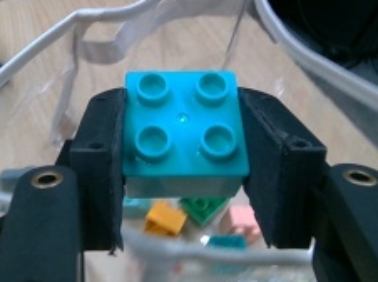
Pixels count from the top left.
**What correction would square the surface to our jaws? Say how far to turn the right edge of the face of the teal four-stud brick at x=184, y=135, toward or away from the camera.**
turn it 2 degrees away from the camera

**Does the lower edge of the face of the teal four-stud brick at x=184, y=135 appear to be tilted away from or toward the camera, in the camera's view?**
toward

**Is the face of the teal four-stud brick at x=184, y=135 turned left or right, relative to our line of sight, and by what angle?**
3 degrees right

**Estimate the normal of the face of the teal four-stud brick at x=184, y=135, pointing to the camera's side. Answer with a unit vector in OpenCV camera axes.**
(0.06, -0.41, -0.91)

